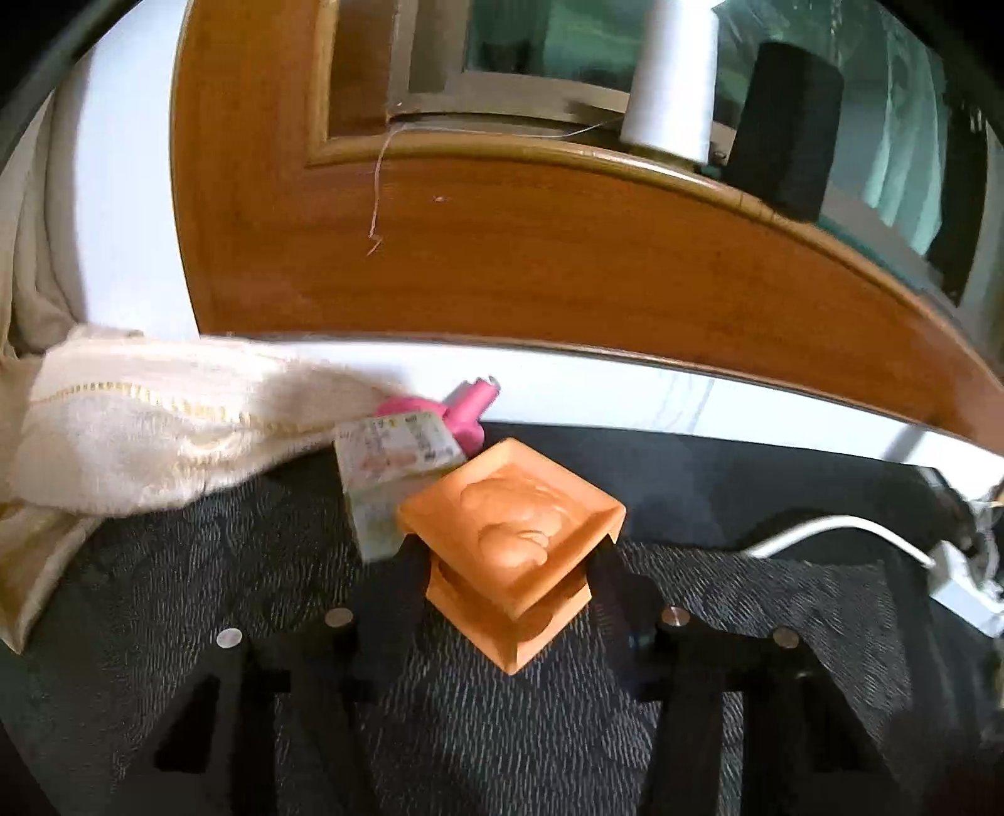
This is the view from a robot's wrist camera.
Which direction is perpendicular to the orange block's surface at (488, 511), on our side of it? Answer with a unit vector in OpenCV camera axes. x=0.08, y=-0.82, z=-0.57
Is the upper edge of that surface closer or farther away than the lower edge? farther away
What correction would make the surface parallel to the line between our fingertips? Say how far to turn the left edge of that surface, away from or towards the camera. turn it away from the camera by 4 degrees
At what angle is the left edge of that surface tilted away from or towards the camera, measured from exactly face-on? towards by 4 degrees
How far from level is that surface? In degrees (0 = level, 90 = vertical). 2 degrees
